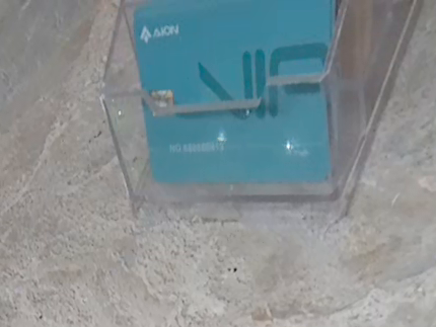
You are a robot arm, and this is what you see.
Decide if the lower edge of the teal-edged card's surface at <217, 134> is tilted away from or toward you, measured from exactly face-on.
Away from me

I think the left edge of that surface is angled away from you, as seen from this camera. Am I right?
Yep

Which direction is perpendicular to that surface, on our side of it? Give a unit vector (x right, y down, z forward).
[-0.50, 0.23, -0.83]

